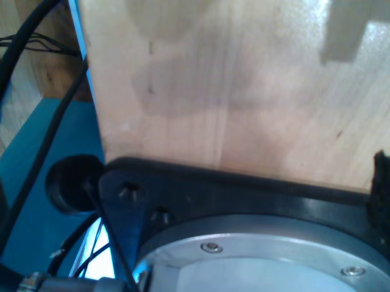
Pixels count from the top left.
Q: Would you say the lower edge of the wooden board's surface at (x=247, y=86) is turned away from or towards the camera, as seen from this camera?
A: Away from the camera.
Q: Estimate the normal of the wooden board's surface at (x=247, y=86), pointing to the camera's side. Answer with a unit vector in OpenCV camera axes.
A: [-0.14, 0.70, -0.70]
